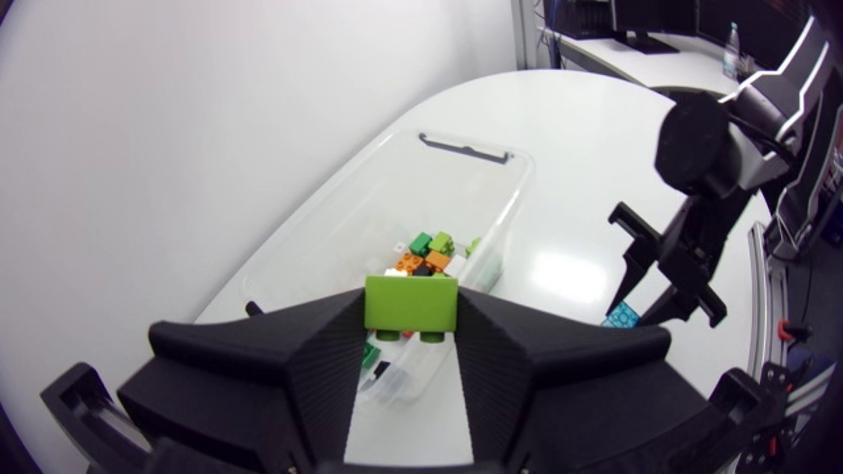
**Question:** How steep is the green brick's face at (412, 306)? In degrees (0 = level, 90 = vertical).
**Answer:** 37 degrees.

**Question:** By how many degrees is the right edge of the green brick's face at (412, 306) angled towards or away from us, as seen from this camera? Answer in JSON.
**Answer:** {"direction": "towards", "degrees": 1}

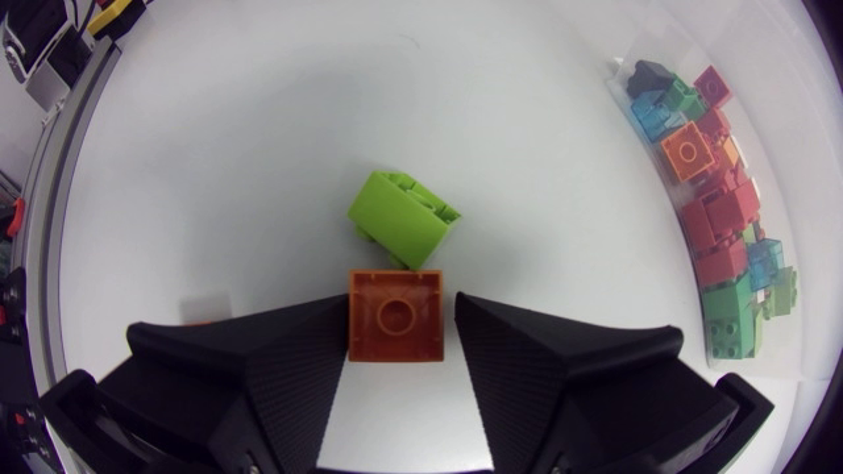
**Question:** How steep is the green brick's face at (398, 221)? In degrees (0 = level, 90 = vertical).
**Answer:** 33 degrees.

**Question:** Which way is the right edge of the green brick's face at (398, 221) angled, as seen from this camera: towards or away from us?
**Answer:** Towards.

